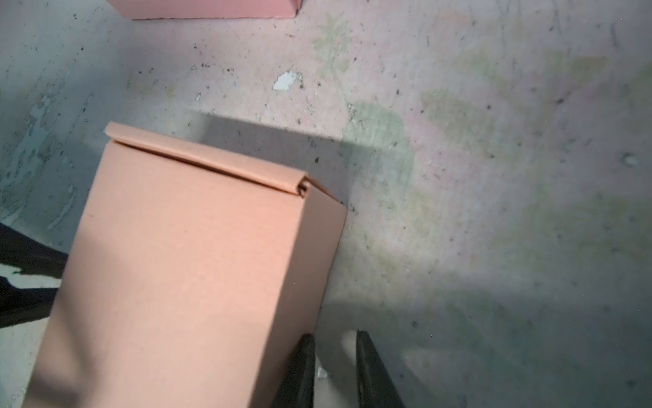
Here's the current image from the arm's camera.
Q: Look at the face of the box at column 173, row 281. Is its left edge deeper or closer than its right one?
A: Deeper
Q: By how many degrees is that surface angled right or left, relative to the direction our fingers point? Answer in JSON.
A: {"direction": "left", "degrees": 20}
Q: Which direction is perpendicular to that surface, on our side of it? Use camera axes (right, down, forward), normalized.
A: [-0.30, -0.19, -0.94]
